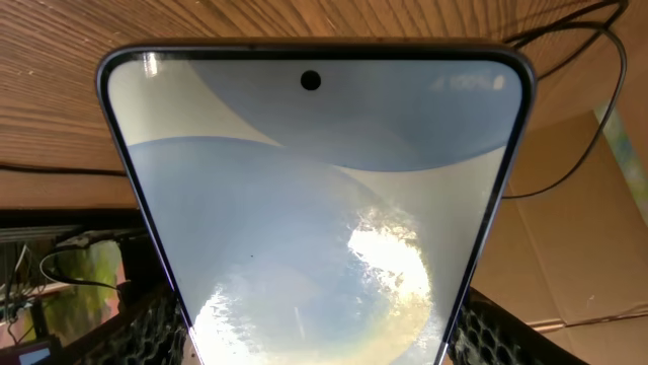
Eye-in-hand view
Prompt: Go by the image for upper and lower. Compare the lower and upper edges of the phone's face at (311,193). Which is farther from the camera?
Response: Lower

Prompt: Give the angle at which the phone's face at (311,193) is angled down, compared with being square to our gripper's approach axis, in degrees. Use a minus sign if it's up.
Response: 5

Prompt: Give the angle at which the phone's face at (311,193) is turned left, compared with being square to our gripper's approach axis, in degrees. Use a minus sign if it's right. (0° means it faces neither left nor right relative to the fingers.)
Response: 1

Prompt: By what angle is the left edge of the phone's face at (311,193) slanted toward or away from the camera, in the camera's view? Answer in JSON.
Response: {"direction": "away", "degrees": 4}

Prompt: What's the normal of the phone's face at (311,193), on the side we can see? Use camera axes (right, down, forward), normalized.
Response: [-0.02, 0.51, -0.86]

